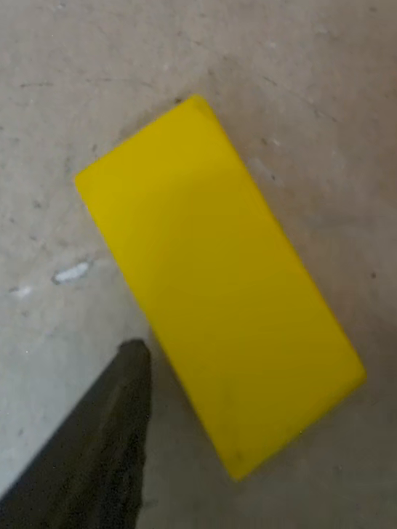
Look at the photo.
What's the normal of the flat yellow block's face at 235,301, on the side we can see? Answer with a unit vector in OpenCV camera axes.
[-0.13, 0.09, -0.99]
